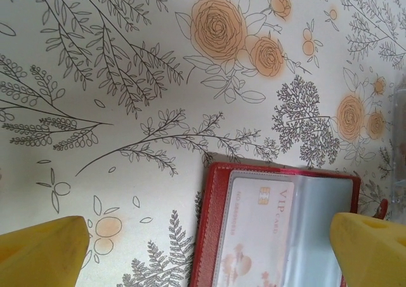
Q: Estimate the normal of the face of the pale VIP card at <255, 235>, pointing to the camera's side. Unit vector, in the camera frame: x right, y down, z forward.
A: [0.45, 0.07, -0.89]
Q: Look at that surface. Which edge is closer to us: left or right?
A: the left edge
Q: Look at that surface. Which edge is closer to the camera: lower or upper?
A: the upper edge
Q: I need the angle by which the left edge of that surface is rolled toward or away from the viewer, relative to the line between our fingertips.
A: 28 degrees toward the viewer
